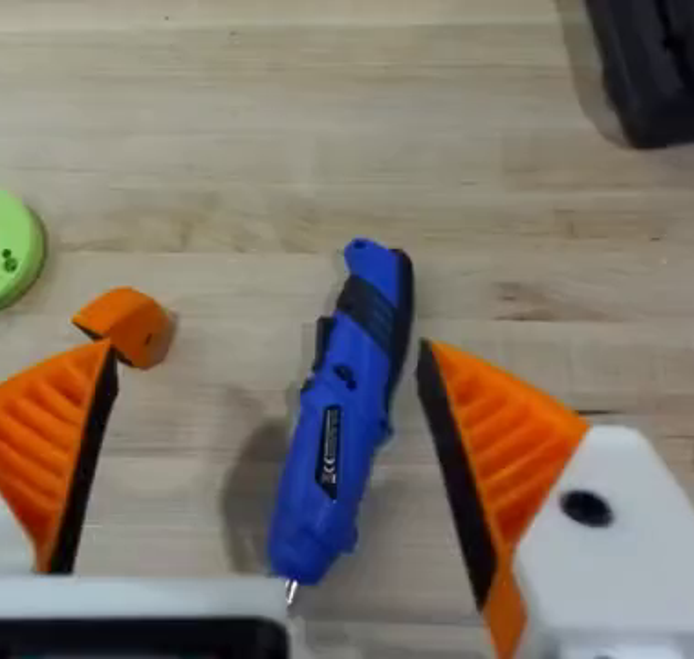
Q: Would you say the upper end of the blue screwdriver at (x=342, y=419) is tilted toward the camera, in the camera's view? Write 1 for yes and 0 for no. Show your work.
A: Ends: upper (x=389, y=244); lower (x=292, y=603)
Axis, lower to upper (right, down, forward): (0.25, -0.91, 0.33)
Result: 0
